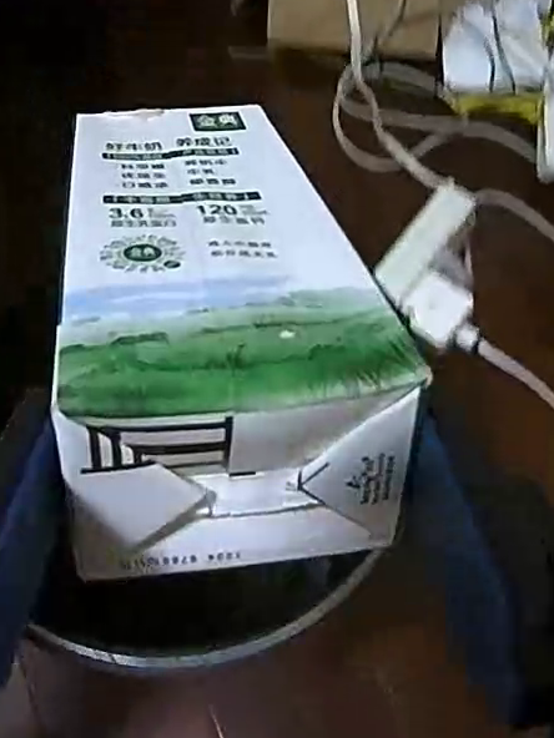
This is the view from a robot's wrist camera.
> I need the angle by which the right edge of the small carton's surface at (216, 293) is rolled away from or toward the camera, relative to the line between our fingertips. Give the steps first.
Normal (right, down, forward): [0.04, -0.73, -0.68]
Line between the fingertips: [1.00, 0.00, 0.06]
Result: 0°
